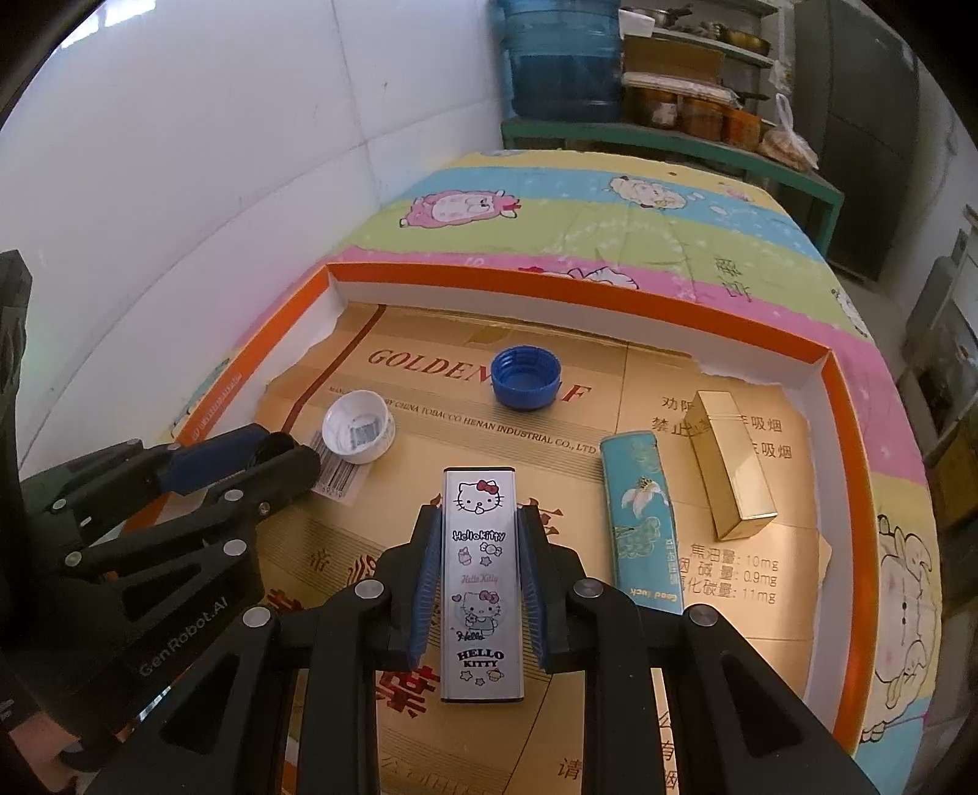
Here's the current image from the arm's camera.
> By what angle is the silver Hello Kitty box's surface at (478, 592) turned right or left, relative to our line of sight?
left by 3°
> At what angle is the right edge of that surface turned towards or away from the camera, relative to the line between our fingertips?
towards by 3°
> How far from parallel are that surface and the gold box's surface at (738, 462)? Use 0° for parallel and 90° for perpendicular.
8°
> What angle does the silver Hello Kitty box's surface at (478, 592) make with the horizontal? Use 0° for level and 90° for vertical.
6°
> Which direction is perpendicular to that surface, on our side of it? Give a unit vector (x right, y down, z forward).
[-0.03, -0.59, -0.81]
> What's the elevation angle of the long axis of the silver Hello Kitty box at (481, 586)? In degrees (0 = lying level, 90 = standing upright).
5°
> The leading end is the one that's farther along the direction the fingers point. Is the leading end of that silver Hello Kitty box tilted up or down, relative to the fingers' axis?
up
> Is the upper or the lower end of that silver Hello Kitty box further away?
upper
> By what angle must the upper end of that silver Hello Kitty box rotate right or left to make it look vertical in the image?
turn it right by 2°
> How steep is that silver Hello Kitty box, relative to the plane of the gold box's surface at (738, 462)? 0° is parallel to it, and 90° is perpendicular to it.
7°
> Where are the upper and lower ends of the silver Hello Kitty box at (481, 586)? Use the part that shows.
(476, 466) and (486, 704)
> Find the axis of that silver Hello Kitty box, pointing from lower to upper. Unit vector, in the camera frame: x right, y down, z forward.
[-0.05, -0.80, 0.59]
